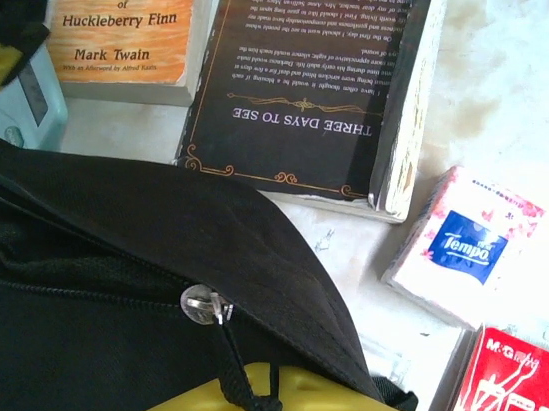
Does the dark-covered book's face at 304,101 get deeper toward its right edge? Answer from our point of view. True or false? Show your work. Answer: Normal (right, down, forward): (-0.20, -0.25, -0.95)
Result: False
